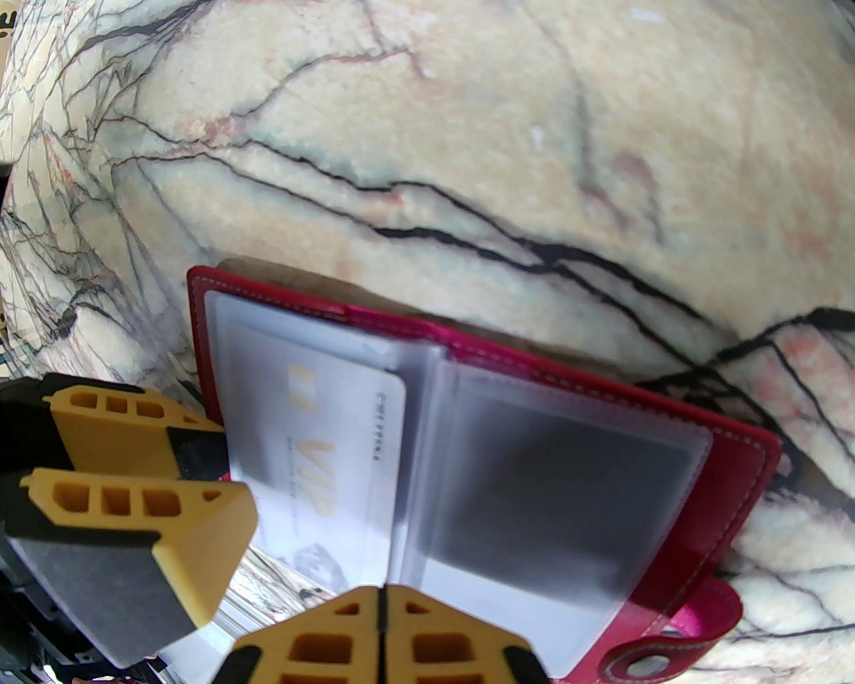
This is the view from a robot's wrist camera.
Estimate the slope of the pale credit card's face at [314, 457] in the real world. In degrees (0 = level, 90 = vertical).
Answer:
2°
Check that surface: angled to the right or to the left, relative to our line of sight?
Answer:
Left
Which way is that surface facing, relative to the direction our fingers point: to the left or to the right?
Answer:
Left
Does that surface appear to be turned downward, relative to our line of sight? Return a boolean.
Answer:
True
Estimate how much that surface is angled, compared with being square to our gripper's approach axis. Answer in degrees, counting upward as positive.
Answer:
8
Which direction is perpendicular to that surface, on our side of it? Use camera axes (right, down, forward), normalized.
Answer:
(-0.40, 0.29, -0.87)
